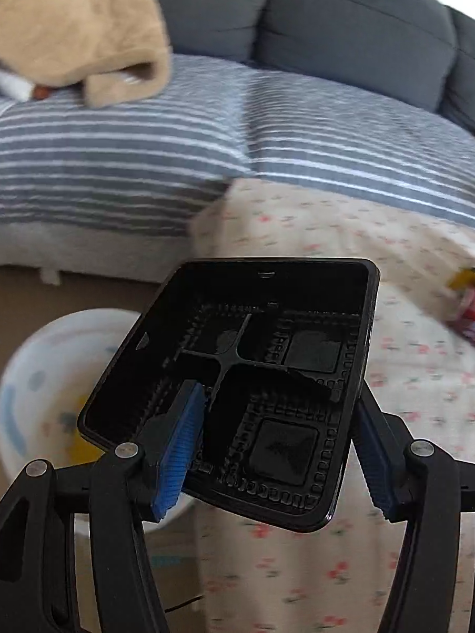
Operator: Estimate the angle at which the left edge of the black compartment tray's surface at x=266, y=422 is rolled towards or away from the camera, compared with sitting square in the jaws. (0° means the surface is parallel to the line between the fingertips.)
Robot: away by 12°
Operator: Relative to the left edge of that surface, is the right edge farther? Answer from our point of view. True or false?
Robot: false
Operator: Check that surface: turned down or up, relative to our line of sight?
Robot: up
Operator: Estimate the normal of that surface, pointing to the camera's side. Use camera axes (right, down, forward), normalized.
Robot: [-0.28, -0.69, -0.66]
